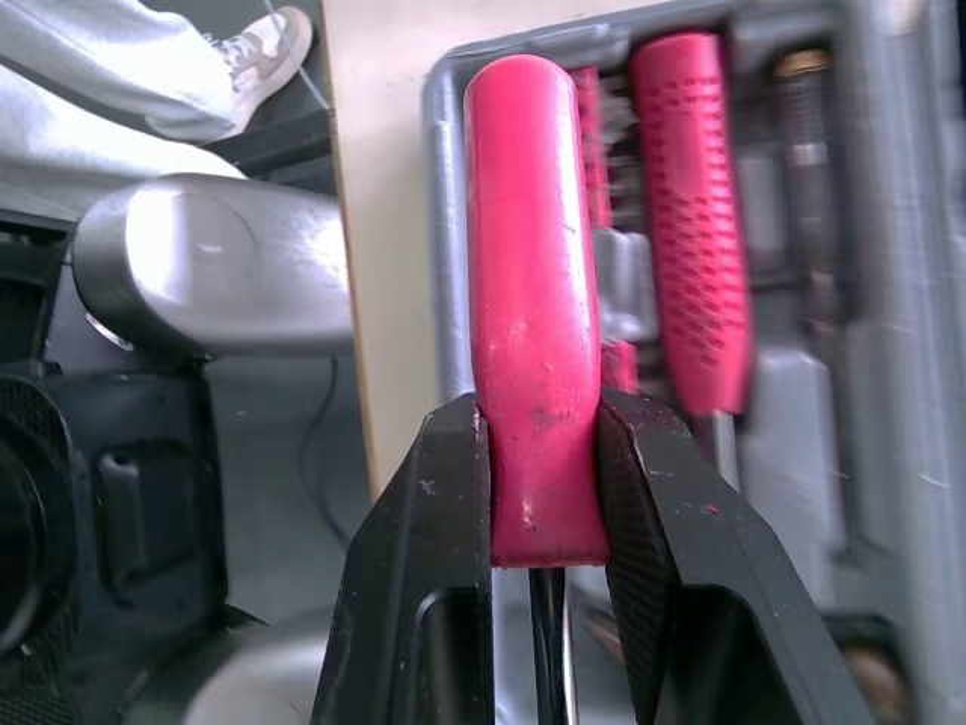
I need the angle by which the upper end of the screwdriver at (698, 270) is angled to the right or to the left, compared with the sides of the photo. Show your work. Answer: Ends: upper (673, 34); lower (720, 489)
Result: 6° to the left.
